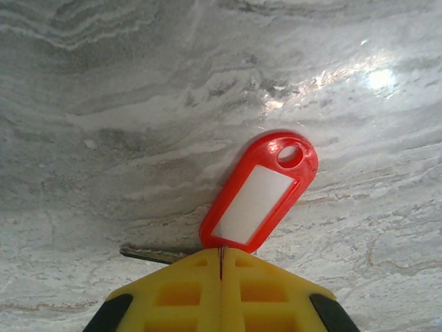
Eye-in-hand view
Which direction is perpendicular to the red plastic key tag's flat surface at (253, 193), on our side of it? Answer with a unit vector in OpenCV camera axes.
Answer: (0.13, 0.60, -0.79)
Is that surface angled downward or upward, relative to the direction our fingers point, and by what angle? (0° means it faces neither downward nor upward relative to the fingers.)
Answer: 10° downward
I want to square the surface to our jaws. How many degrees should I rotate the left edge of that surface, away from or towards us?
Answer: Turn it 7° away from us
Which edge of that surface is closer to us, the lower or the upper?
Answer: The upper edge
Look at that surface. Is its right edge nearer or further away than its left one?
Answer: Further away
